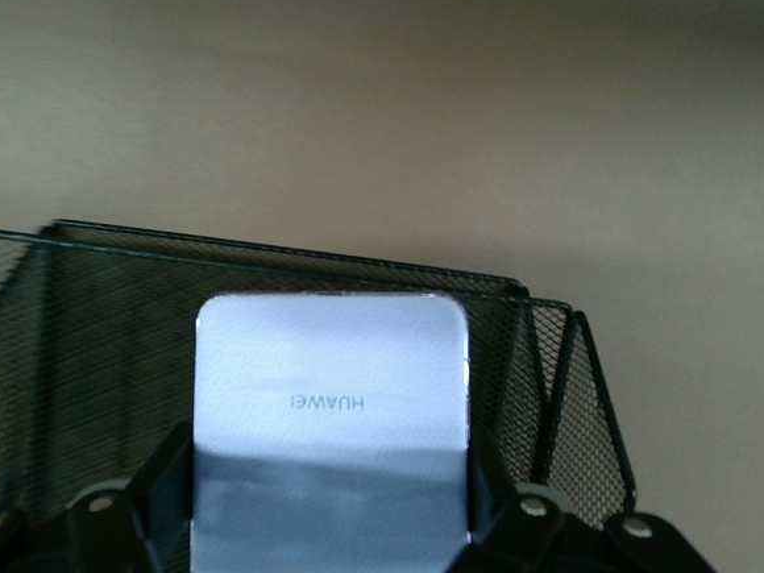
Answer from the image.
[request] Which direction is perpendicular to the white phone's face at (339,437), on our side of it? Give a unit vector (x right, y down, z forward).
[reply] x=0.01, y=-0.08, z=-1.00
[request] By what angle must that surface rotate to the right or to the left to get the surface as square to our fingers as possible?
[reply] turn it 1° right
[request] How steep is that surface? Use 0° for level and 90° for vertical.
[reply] 15°
